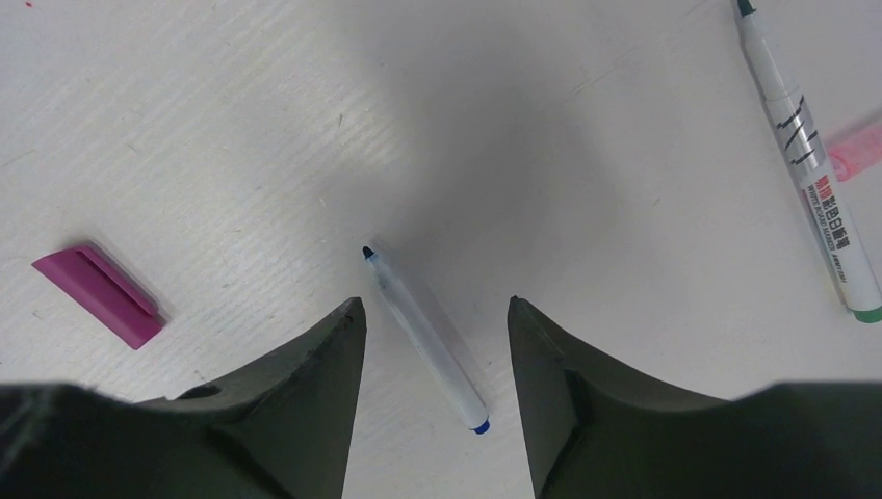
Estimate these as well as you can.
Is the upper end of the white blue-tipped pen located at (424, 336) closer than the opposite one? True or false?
true

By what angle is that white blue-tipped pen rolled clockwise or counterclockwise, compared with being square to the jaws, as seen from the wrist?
counterclockwise by 34 degrees

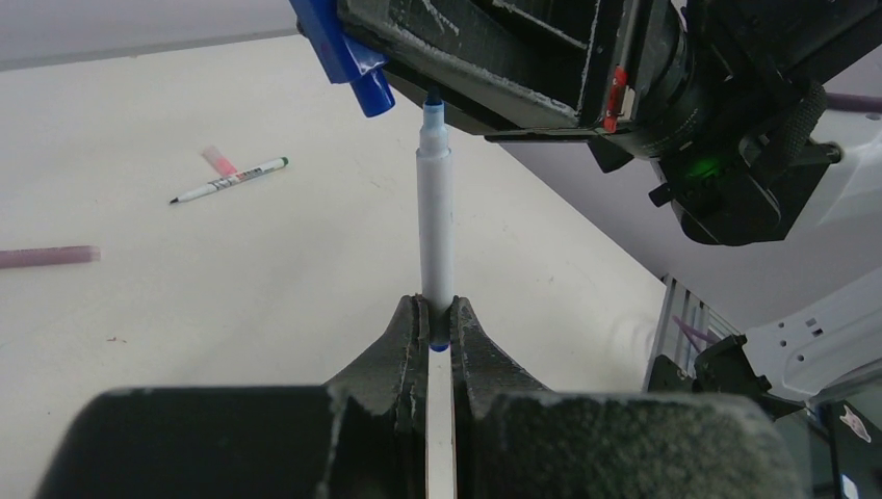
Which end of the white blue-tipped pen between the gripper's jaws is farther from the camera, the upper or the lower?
the lower end

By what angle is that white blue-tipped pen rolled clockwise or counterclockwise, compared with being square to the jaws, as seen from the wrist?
counterclockwise by 1 degree

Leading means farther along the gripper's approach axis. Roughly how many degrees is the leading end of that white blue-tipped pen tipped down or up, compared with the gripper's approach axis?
up by 67 degrees

